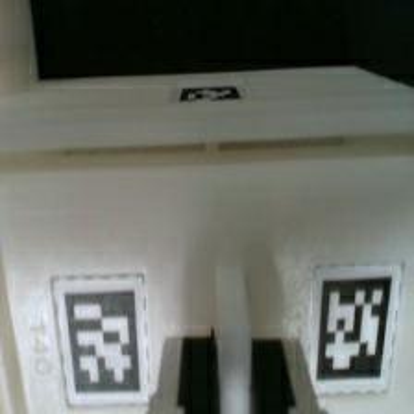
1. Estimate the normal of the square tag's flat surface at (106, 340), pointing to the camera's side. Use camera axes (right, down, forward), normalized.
(-0.02, 0.34, -0.94)
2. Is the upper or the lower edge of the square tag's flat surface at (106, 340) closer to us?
Upper
